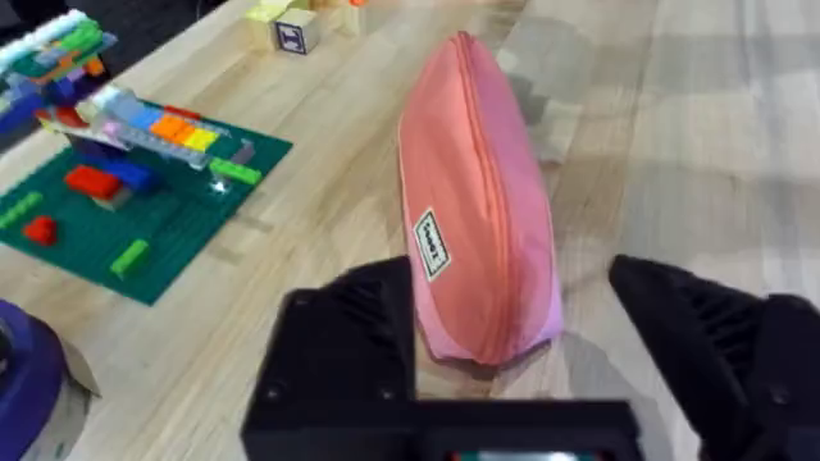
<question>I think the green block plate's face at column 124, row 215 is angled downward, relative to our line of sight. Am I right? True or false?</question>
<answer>false</answer>
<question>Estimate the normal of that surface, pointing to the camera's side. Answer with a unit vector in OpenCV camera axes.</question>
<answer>x=0.02, y=-0.63, z=-0.78</answer>
